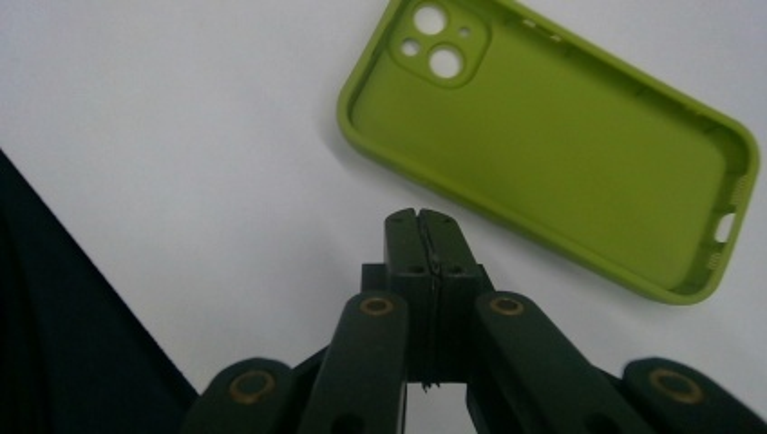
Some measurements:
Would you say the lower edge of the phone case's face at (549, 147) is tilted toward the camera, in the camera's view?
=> yes
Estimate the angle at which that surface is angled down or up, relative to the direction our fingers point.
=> up by 23 degrees
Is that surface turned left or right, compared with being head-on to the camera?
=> right
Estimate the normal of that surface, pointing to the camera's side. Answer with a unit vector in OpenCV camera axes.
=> (0.09, -0.09, -0.99)
